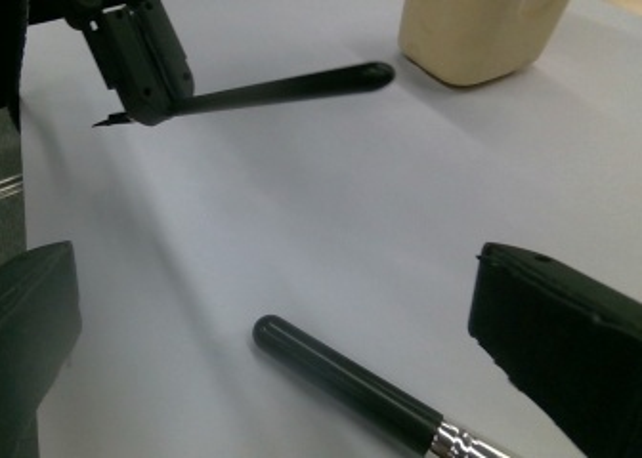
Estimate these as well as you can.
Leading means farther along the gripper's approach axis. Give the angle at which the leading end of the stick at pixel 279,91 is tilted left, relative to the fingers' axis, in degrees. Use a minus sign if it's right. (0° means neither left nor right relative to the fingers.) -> 32
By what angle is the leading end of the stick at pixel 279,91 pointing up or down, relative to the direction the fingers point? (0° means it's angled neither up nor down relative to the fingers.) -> 6° down.
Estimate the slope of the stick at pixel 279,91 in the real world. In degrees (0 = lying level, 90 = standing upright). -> 28°.
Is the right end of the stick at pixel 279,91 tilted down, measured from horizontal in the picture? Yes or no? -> No.
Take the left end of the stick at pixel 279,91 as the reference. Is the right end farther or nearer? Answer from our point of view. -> Nearer.
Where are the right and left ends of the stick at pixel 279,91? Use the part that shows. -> 394,74 and 171,107
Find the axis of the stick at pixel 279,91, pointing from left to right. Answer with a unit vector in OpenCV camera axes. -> x=0.68, y=0.18, z=-0.71
